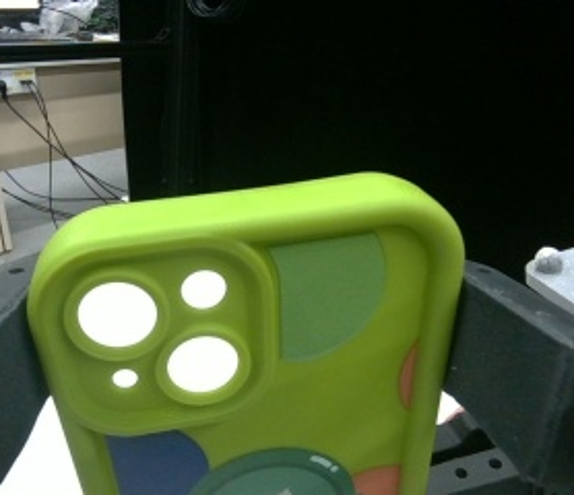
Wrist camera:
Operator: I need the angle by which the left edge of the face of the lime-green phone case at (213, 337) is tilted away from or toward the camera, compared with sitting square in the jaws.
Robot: toward by 6 degrees
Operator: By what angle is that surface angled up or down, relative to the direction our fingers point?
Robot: down by 2 degrees
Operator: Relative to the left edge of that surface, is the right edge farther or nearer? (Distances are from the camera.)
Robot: farther
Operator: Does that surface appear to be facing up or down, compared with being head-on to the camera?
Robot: down
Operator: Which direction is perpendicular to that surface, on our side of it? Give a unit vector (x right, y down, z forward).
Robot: x=0.27, y=0.33, z=-0.90
